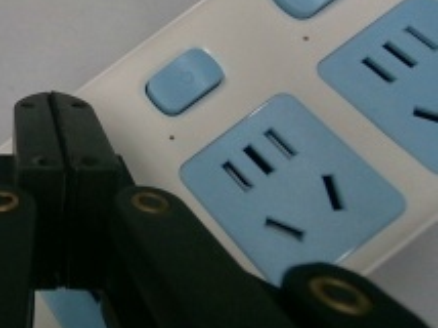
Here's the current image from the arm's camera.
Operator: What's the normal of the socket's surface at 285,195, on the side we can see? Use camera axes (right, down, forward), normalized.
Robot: (0.21, -0.22, -0.95)
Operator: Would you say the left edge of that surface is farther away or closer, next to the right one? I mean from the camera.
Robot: Closer
